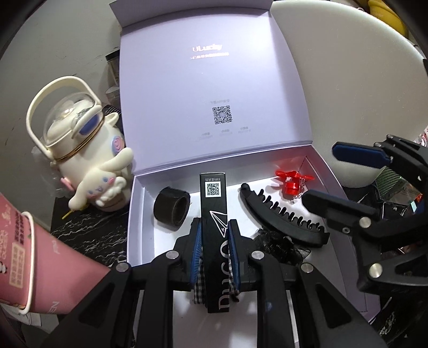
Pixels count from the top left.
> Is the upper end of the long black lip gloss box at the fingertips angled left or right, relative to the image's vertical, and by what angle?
left by 2°
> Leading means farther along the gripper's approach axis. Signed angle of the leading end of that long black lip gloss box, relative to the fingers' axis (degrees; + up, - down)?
62
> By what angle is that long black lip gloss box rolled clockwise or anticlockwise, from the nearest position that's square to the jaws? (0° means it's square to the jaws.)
anticlockwise by 2°
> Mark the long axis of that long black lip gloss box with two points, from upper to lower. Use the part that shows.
(212, 173) and (216, 312)
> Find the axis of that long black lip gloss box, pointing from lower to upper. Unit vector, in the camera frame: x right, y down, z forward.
(-0.03, -0.96, 0.26)
